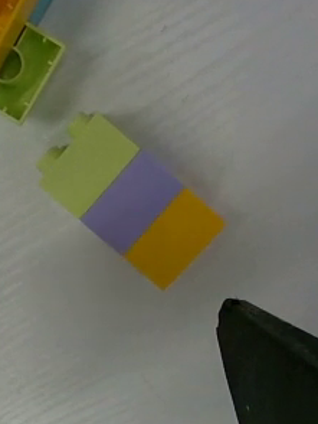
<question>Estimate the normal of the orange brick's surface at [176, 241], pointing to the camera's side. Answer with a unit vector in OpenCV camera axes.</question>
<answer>x=0.11, y=0.15, z=-0.98</answer>
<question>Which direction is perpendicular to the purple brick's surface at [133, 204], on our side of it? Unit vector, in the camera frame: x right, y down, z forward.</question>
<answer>x=0.09, y=0.15, z=-0.98</answer>
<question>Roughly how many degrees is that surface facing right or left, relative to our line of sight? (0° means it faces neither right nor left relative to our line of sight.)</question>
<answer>3° right.</answer>
